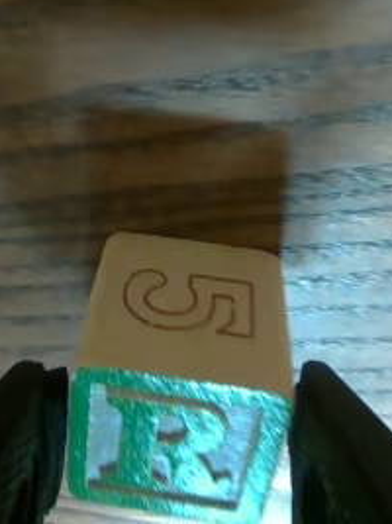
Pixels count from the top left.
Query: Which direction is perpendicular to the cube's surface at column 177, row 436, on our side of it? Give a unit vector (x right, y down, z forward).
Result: x=-0.02, y=0.43, z=-0.90
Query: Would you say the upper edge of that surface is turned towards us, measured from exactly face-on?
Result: yes
